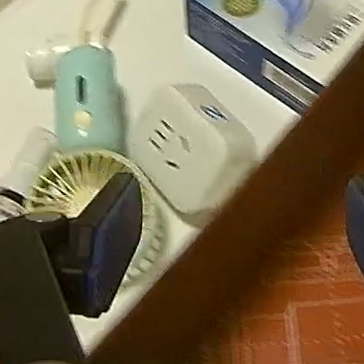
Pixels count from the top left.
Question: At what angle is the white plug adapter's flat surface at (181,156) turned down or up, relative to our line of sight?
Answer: 6 deg down

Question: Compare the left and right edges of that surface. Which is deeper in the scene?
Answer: left

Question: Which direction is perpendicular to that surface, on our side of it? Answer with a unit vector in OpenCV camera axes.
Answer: (-0.61, 0.11, -0.79)

